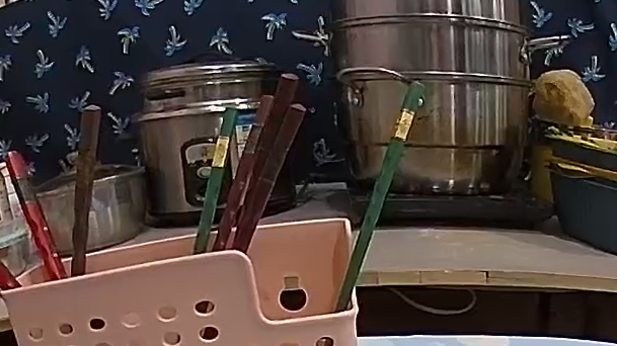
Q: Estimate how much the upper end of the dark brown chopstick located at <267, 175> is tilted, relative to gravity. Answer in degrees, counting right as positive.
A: 27
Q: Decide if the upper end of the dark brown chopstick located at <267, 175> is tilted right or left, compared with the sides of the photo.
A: right
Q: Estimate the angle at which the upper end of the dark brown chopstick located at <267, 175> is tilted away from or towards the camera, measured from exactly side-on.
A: towards by 14 degrees
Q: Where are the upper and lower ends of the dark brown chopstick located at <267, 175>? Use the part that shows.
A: <299, 103> and <238, 249>
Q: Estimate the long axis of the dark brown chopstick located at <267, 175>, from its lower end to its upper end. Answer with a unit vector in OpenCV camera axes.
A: [0.38, -0.90, -0.22]
